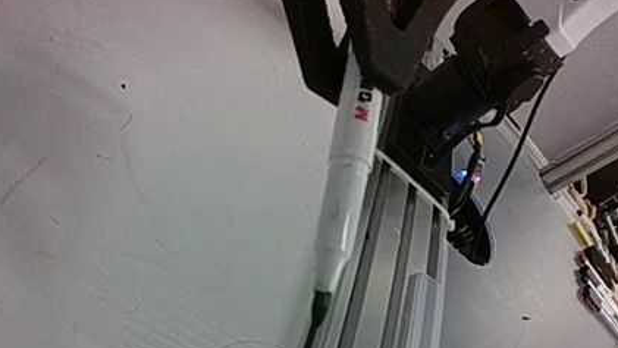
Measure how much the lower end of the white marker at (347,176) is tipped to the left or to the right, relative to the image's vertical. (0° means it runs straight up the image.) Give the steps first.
Ends: lower (324,301); upper (368,52)
Result: 10° left.
